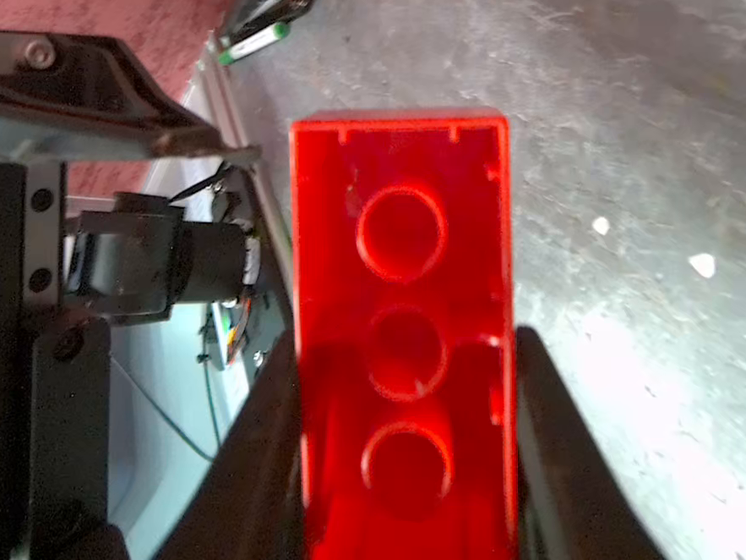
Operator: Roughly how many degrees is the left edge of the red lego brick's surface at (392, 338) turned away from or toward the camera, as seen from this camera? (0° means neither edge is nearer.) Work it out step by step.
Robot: Normal (right, down, forward): [-0.11, 0.30, -0.95]
Result: Away by 5°.
